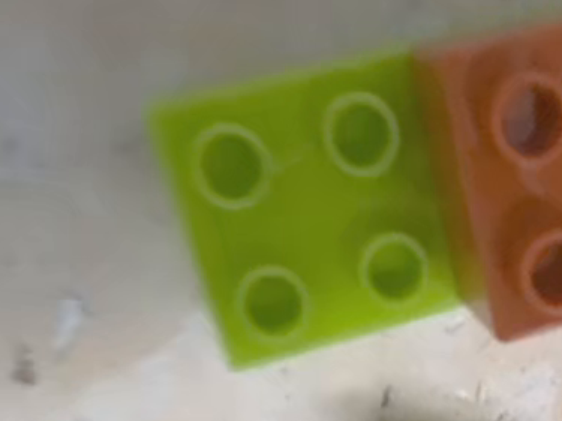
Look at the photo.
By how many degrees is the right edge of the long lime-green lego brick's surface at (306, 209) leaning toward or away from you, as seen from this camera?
4° away
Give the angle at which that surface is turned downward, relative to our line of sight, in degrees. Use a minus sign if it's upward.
9
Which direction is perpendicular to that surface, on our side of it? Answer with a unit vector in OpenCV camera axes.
[0.05, 0.16, -0.99]
